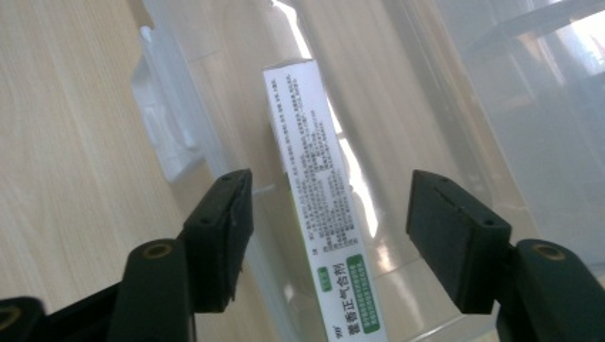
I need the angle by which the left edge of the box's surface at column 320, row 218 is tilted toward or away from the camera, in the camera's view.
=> toward by 6°
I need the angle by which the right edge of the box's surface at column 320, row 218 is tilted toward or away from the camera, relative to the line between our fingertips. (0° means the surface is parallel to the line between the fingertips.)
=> away by 2°
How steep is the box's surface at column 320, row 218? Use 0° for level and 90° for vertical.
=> 2°
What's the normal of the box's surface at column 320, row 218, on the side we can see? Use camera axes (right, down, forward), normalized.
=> (0.04, -0.09, -1.00)
